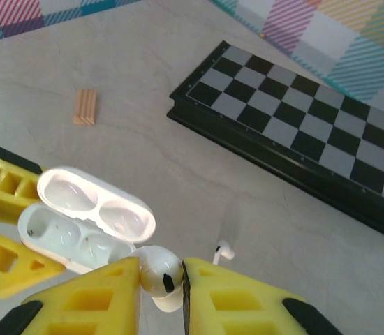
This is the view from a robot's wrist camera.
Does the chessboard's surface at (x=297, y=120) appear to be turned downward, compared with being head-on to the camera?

no

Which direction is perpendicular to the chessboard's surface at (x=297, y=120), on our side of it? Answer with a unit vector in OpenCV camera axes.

x=0.18, y=-0.54, z=-0.82

